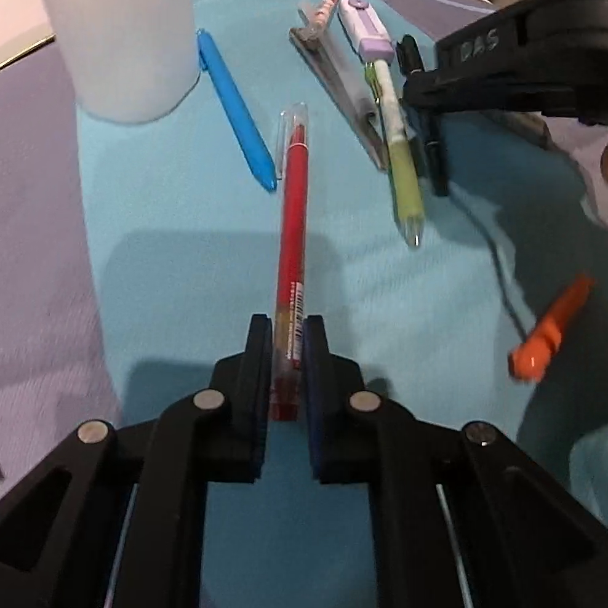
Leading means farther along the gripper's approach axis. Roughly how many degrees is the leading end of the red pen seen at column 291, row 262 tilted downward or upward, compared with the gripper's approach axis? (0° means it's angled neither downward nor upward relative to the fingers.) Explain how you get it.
Ends: upper column 298, row 104; lower column 284, row 421
Axis, lower to upper (right, down, forward): (0.03, -0.94, 0.35)
Fingers: (-0.04, -0.44, 0.90)
Result: 44° up
